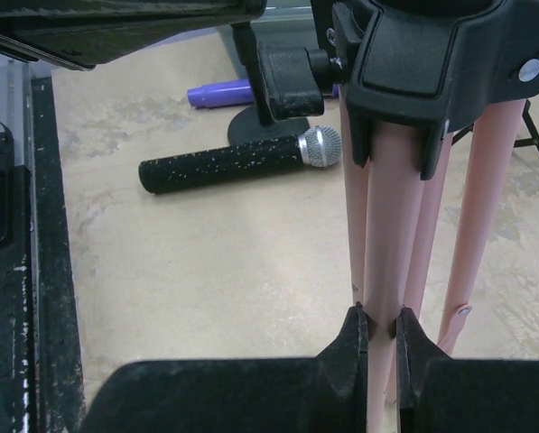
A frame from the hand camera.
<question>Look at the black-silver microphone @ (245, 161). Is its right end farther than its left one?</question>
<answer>no</answer>
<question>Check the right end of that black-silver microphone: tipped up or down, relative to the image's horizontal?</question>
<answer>up</answer>
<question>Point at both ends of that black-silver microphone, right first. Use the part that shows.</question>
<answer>(337, 145) and (140, 180)</answer>
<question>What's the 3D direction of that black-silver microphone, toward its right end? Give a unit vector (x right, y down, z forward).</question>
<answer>(0.97, -0.20, -0.16)</answer>
